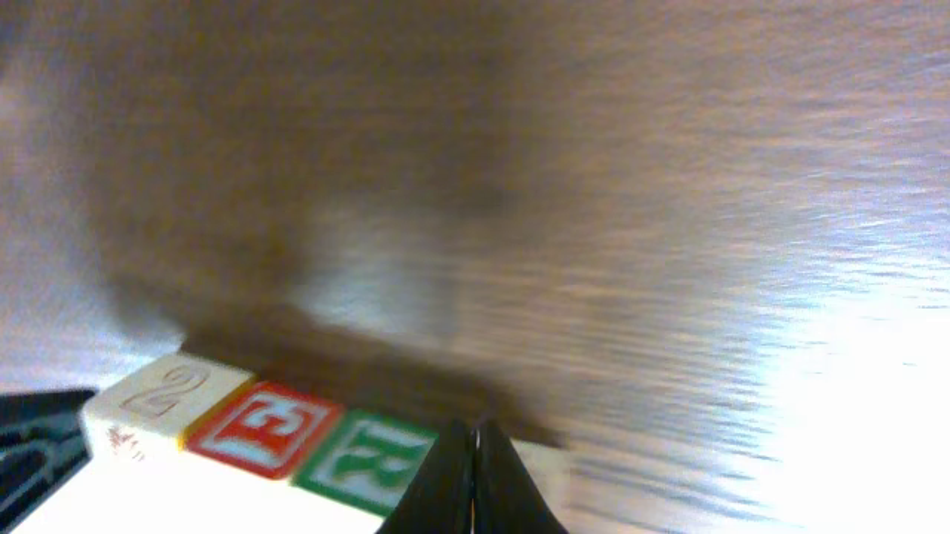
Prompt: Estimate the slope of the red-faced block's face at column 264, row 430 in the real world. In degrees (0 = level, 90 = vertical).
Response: 89 degrees.

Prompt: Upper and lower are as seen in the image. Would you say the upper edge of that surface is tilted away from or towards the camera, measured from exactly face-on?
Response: Away.

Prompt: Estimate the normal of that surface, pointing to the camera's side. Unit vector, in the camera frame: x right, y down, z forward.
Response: [0.11, -0.91, -0.40]

